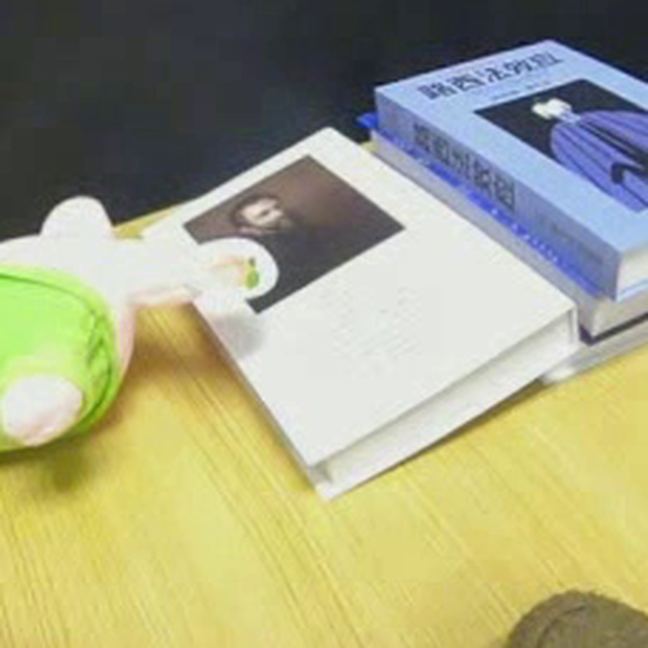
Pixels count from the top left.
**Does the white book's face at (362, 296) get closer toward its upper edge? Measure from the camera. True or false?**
false

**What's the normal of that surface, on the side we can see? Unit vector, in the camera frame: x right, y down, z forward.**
[-0.27, -0.67, -0.69]

